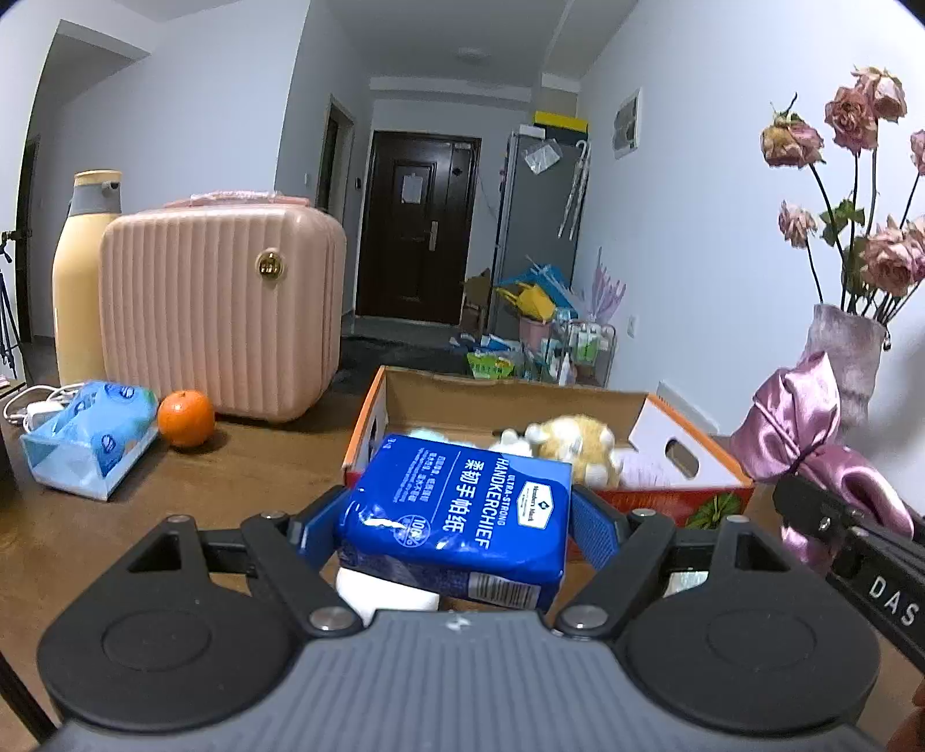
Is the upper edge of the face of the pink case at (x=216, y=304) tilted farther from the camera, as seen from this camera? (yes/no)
No
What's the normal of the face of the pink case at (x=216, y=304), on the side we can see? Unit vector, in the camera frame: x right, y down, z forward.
(0.04, 0.30, -0.95)
